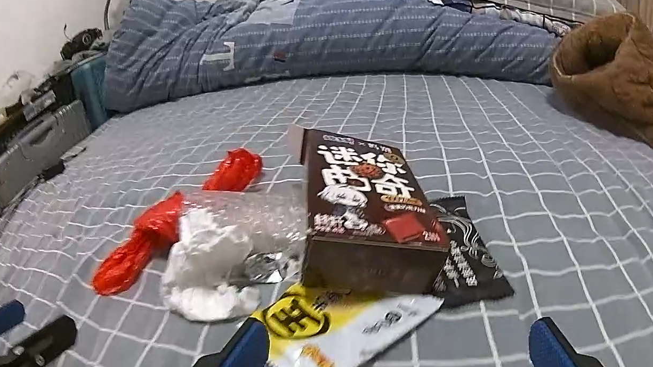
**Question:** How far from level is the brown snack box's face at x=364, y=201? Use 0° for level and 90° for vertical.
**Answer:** 20°

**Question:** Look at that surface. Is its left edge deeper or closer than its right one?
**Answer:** closer

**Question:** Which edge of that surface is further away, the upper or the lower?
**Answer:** upper

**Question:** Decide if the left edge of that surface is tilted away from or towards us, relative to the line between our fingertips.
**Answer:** towards

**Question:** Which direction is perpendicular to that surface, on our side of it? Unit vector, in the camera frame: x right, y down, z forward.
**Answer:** (0.21, -0.84, -0.50)

